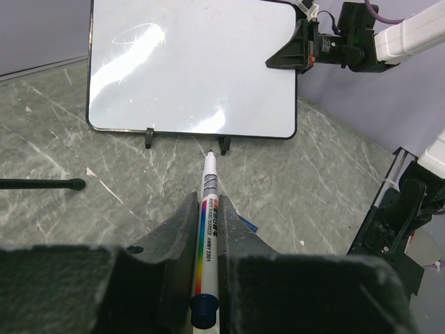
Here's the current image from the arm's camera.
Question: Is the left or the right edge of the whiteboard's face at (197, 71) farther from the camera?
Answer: Right.

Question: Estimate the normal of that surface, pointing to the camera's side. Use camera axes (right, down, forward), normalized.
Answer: x=0.24, y=-0.05, z=-0.97

